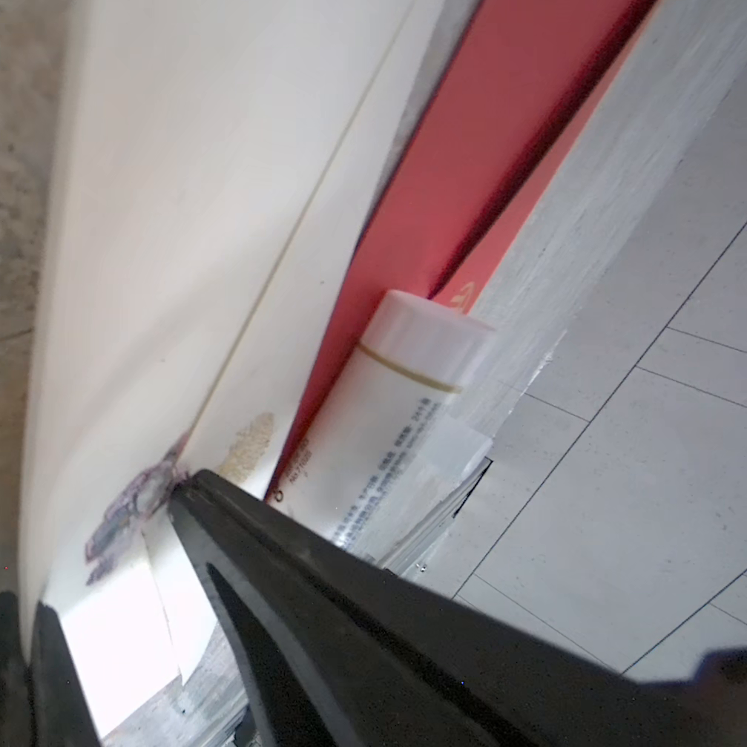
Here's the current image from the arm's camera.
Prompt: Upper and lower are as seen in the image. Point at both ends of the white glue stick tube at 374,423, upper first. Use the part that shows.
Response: 445,306 and 308,532

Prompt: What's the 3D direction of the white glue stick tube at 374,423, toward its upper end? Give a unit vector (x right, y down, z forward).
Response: x=0.44, y=-0.85, z=-0.30

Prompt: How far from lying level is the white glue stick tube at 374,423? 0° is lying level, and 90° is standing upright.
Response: 1 degree

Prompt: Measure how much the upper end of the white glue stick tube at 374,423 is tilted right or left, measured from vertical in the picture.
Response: 31 degrees right

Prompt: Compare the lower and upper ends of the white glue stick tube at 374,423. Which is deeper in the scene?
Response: lower

